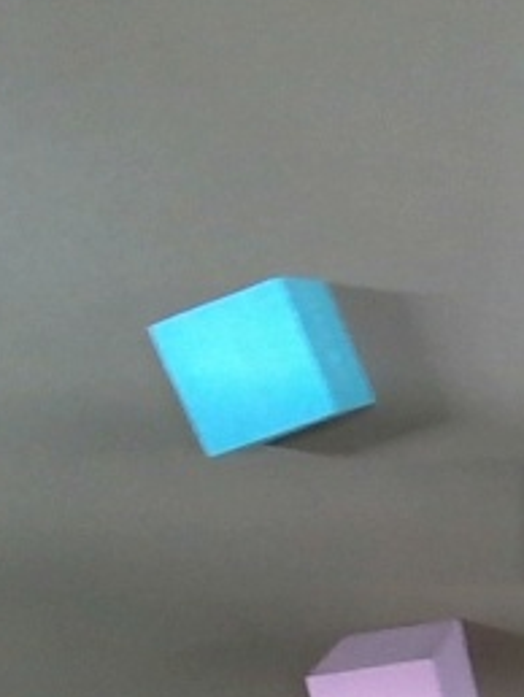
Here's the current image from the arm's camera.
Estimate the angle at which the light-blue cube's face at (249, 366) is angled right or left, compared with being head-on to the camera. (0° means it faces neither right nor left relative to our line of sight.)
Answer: left by 23°
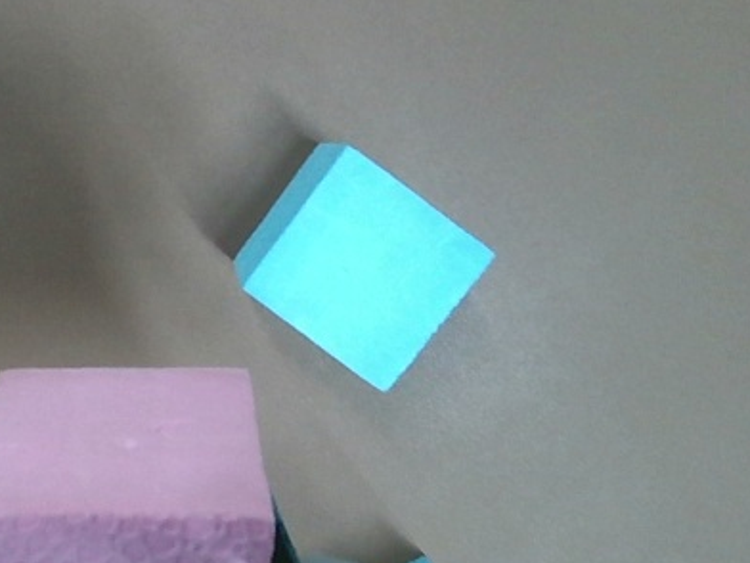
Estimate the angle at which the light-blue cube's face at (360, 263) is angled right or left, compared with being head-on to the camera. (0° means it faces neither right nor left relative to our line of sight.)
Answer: right by 10°
